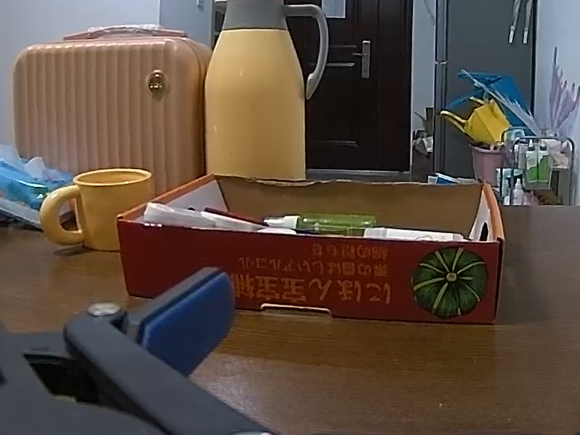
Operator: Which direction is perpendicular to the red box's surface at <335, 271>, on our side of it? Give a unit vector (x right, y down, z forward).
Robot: x=-0.27, y=0.30, z=-0.91
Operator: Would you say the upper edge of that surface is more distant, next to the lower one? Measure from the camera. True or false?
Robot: False.
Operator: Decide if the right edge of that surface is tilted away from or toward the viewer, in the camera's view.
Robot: Toward.
